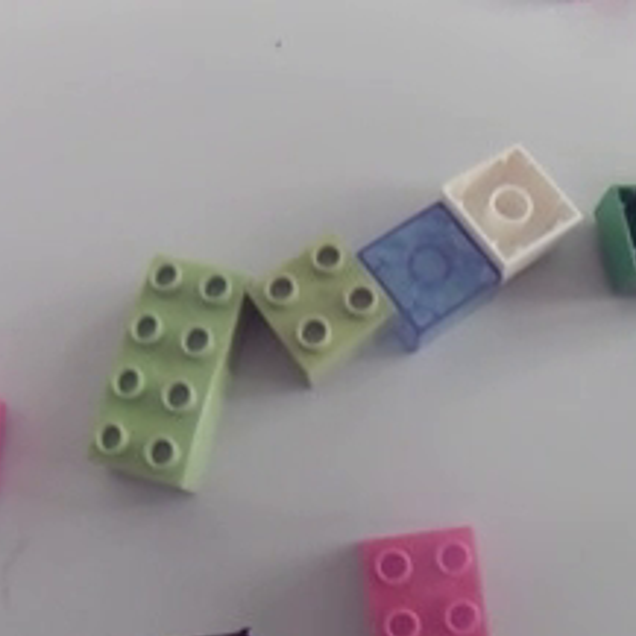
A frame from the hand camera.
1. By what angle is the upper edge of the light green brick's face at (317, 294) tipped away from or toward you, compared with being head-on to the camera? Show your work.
Normal (right, down, forward): [-0.07, -0.32, -0.95]
Result: away from me by 21 deg
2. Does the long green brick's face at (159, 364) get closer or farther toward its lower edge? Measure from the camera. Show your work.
Normal (right, down, forward): [-0.04, -0.33, -0.94]
Result: closer
